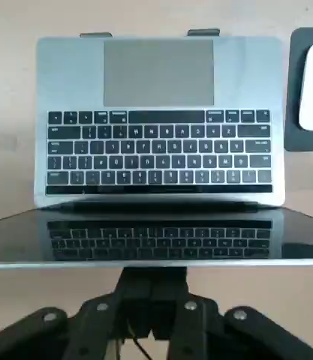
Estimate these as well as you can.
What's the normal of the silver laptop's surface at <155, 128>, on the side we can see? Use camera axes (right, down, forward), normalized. [-0.08, -0.03, -1.00]
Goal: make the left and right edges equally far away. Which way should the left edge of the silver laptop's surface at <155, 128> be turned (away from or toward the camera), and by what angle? turn it 5° toward the camera
